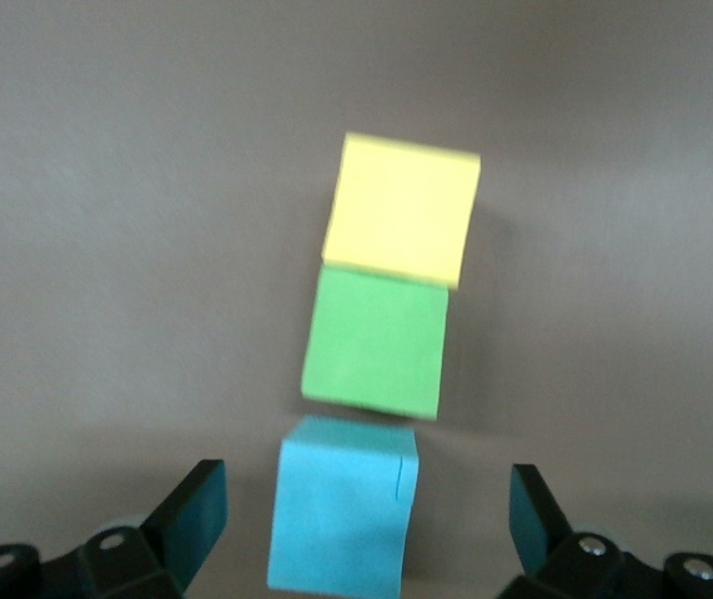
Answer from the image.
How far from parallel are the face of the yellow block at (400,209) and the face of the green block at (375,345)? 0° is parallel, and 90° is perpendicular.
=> 3 degrees.
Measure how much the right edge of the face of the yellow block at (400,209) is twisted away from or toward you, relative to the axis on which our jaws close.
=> 0 degrees.
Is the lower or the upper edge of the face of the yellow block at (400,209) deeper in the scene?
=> The upper edge.
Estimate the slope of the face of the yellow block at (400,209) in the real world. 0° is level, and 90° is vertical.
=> 1 degree.
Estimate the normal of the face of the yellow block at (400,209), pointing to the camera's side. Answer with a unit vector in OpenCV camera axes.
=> (-0.09, -0.10, -0.99)
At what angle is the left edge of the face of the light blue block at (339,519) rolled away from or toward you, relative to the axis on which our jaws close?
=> 1 degree away from me.
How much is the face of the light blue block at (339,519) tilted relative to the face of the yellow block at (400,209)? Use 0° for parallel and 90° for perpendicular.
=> 4 degrees.
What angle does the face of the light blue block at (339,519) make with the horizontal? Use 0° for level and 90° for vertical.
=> 3 degrees.
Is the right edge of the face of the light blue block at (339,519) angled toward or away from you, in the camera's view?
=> Toward me.
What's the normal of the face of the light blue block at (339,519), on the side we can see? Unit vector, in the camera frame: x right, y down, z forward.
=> (-0.11, -0.03, -0.99)
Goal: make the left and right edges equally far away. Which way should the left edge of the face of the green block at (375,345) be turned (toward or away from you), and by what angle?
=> Turn it 1 degree toward me.
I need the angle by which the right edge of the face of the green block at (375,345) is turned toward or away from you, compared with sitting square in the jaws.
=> 2 degrees away from me.
